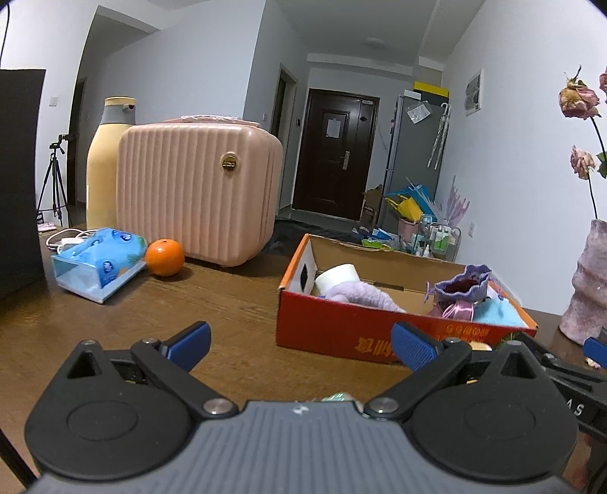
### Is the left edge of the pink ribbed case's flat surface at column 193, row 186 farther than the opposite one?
yep

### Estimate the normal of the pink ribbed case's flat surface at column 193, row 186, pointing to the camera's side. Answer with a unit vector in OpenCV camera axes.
x=-0.18, y=0.28, z=-0.94

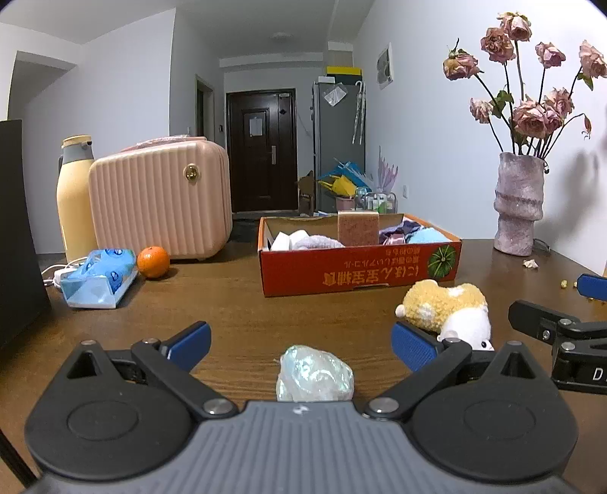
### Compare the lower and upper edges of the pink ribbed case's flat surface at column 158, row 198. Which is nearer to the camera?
upper

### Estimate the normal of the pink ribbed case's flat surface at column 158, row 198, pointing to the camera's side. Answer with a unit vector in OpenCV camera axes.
x=0.07, y=0.30, z=-0.95

